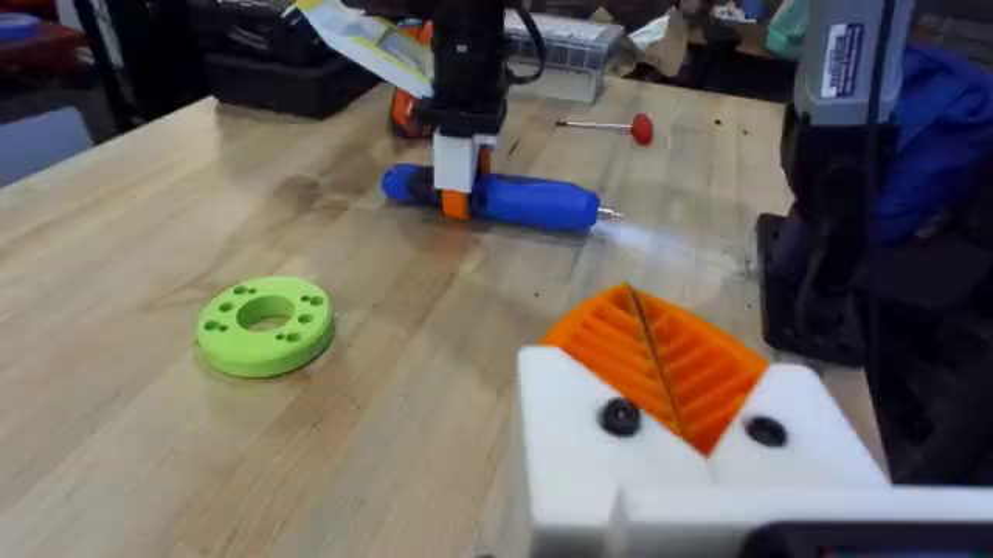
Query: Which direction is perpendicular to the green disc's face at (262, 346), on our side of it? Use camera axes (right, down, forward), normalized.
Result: [0.05, -0.79, -0.62]
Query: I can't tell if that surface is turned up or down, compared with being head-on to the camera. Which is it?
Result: Up.
